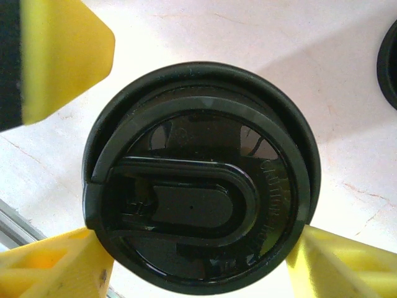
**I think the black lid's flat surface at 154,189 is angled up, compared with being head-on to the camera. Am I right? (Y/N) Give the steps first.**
Normal (right, down, forward): (-0.01, 0.25, -0.97)
Result: N

